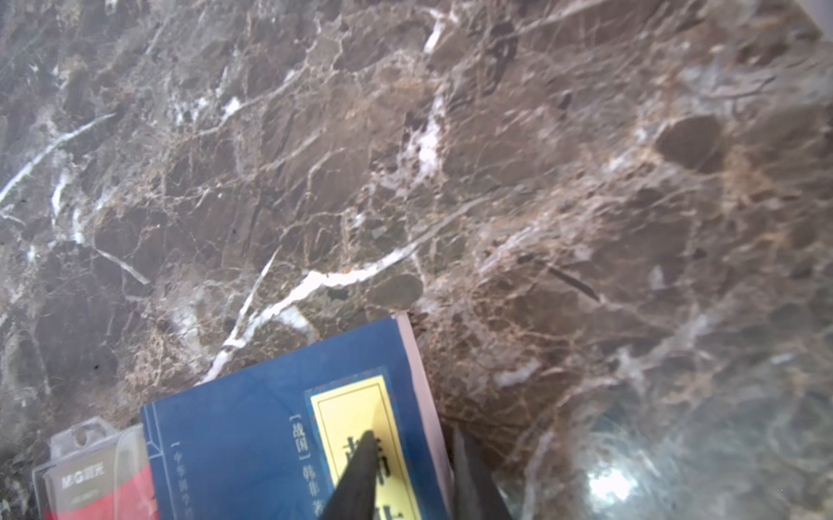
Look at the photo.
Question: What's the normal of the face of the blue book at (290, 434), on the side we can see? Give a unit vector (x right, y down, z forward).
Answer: (-0.27, -0.04, -0.96)

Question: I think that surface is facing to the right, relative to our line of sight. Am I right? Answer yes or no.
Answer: No.

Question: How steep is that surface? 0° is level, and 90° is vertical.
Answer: 0°.

